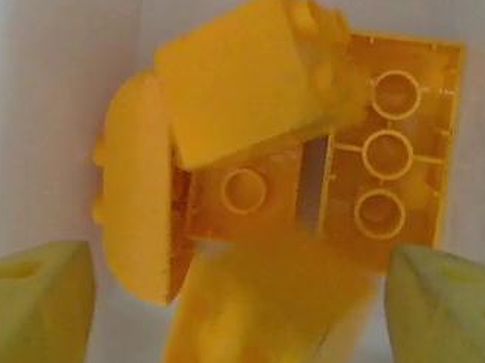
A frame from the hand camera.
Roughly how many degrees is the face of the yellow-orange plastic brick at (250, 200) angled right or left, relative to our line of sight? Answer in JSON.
{"direction": "left", "degrees": 6}

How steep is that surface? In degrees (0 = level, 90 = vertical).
3°

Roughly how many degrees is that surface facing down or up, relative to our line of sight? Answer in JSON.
{"direction": "down", "degrees": 10}

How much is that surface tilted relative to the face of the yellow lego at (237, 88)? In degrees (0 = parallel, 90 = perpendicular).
14°

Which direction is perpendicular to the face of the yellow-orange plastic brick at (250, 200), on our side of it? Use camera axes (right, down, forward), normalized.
x=-0.12, y=0.15, z=-0.98

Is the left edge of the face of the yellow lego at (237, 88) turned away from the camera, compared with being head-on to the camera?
Yep

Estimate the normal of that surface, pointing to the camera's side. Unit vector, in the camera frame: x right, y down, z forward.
x=-0.36, y=0.13, z=-0.92

